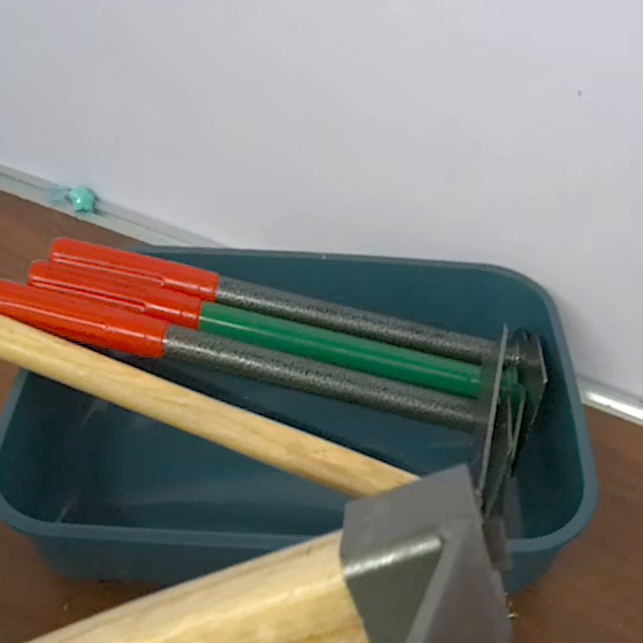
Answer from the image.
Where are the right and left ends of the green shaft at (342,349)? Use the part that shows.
(481,383) and (199,315)
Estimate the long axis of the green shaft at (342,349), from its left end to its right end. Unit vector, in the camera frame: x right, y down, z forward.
x=0.98, y=0.22, z=0.02
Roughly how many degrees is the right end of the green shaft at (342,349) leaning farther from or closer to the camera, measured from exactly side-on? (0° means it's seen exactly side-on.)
farther by 3°
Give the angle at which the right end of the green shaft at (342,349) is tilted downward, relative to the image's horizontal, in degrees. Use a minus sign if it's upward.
13
